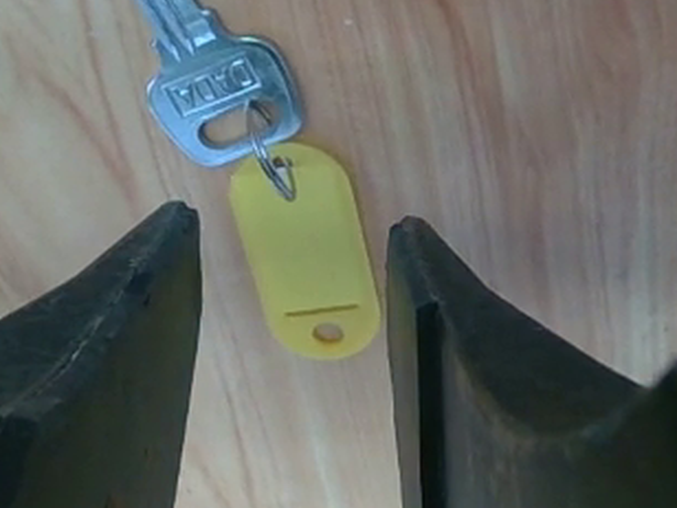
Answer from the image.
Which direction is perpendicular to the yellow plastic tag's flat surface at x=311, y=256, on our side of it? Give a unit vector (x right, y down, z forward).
x=-0.05, y=0.59, z=-0.80
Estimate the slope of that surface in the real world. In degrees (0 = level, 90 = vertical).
1 degree
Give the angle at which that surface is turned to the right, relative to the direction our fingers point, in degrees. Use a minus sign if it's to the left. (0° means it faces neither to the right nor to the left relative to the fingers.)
-3
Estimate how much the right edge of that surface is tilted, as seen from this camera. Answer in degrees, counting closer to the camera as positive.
6
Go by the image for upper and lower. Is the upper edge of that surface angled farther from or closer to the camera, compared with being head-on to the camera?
Closer to the camera
